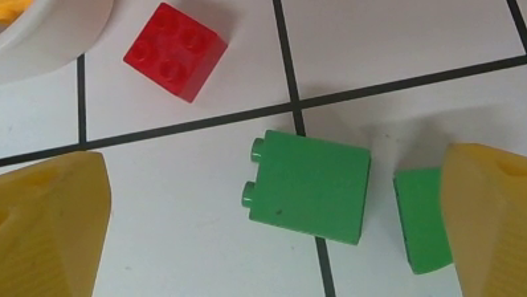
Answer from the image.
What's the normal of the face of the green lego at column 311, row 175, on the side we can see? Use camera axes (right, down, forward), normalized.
(-0.23, -0.11, -0.97)

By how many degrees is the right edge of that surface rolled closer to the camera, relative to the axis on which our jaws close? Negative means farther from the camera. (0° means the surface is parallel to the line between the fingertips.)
12

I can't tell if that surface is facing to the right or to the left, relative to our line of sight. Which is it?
To the left

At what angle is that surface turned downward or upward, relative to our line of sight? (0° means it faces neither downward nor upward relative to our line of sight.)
Upward by 3°

